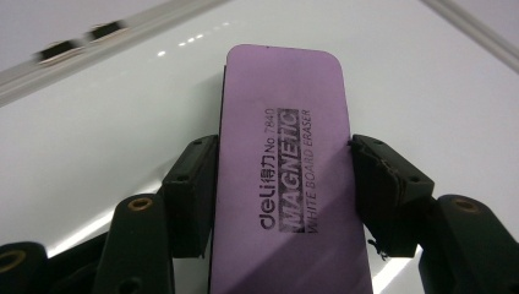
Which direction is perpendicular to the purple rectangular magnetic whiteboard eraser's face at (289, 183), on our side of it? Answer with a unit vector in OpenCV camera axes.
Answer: [0.11, -0.41, -0.90]
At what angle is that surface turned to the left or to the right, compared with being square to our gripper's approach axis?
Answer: 9° to the right
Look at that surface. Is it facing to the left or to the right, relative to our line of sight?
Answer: to the right
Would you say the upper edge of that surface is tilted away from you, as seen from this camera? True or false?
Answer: true
